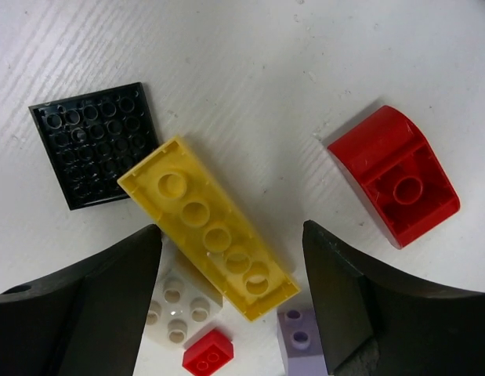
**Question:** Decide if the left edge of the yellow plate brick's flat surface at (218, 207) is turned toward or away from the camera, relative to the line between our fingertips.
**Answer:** Toward.

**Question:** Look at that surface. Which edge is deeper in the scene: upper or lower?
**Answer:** Lower.

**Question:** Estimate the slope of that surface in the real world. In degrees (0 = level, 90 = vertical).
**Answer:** 7°.

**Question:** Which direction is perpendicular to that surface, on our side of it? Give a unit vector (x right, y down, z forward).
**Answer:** (0.17, 0.26, -0.95)

